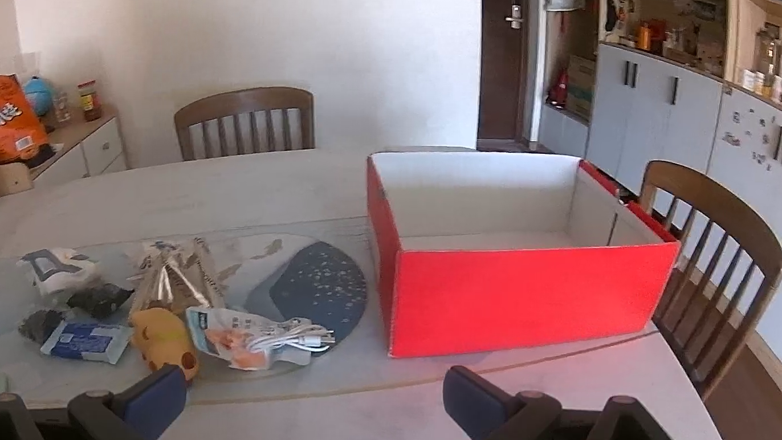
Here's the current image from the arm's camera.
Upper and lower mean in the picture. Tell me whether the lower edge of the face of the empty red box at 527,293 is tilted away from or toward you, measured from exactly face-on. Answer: Away from me
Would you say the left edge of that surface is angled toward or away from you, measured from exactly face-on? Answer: Toward me
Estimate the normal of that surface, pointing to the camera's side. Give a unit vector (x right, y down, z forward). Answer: [0.13, 0.49, -0.86]
